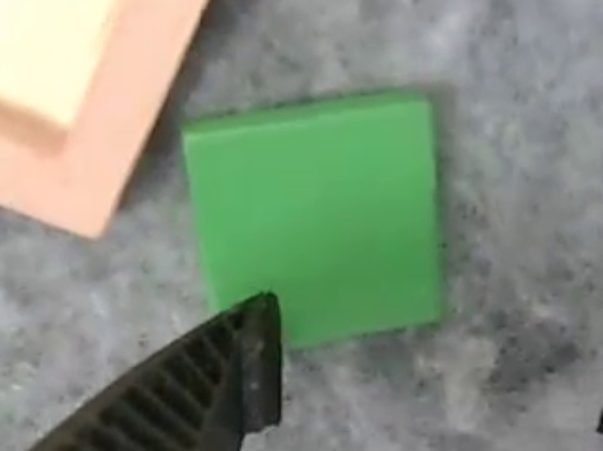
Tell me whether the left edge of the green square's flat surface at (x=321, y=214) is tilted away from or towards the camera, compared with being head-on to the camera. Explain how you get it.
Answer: Normal (right, down, forward): x=0.13, y=0.36, z=-0.92
Result: Towards.
